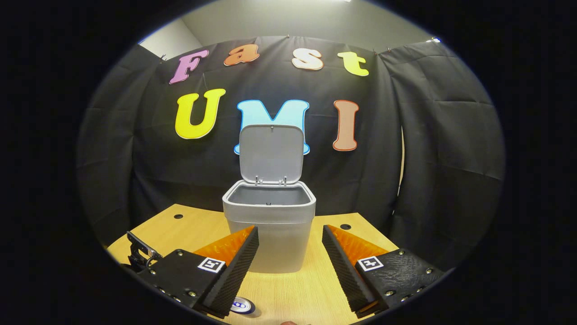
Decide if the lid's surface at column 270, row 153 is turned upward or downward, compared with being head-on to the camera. Downward
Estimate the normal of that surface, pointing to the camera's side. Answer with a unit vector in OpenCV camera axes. x=0.09, y=0.29, z=-0.95
